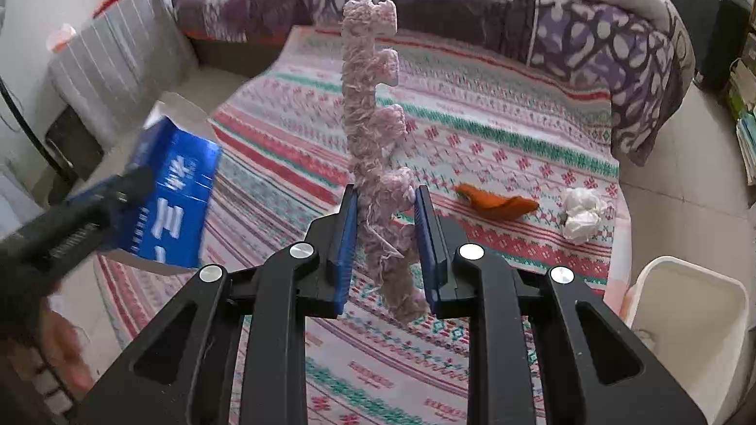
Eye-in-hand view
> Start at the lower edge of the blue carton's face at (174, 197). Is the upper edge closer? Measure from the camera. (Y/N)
N
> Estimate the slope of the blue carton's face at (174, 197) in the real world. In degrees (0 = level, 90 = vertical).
53 degrees.
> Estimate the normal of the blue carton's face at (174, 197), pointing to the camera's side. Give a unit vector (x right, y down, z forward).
x=0.67, y=-0.19, z=-0.72
